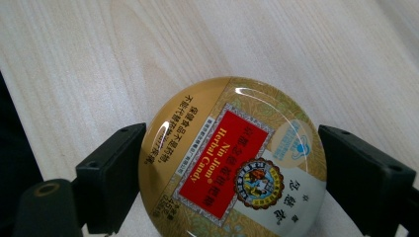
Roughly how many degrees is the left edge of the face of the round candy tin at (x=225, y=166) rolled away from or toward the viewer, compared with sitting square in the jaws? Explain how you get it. Normal (right, down, forward): x=-0.02, y=-0.14, z=-0.99
Line between the fingertips: x=1.00, y=0.01, z=0.01
Result: Away by 2 degrees.
